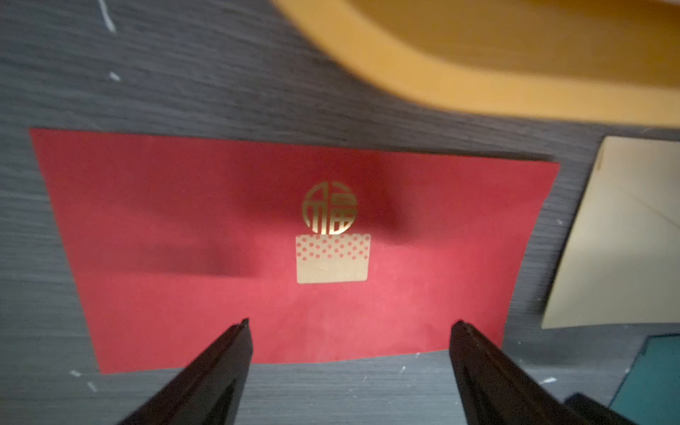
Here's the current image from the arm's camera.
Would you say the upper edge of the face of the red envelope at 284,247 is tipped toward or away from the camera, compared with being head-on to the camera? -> toward
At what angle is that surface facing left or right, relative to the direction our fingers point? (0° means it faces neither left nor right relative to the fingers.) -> right by 7 deg
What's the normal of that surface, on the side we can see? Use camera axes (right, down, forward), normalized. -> (0.11, 0.36, -0.93)
